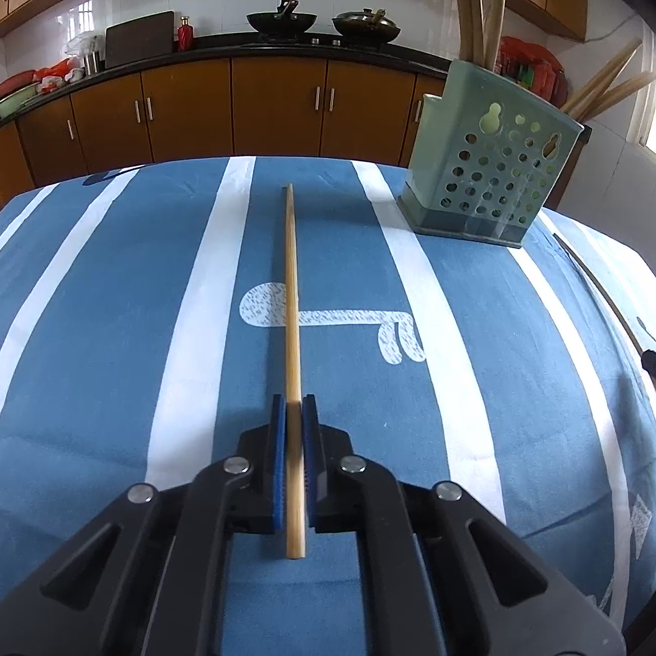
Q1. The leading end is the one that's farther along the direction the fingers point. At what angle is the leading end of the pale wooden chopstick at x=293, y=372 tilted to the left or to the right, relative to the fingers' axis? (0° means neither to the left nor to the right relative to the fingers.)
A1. Left by 1°

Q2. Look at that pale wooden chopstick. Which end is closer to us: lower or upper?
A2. Lower

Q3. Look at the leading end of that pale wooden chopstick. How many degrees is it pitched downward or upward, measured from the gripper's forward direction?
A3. Up by 35°

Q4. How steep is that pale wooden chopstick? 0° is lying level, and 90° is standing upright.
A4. 3°

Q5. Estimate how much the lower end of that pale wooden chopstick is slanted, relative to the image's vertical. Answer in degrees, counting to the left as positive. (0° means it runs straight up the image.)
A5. -1

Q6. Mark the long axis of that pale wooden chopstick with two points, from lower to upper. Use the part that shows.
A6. x=297, y=558 and x=289, y=183

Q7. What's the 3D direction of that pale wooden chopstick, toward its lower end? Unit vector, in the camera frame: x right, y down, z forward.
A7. (0.09, 0.76, -0.64)

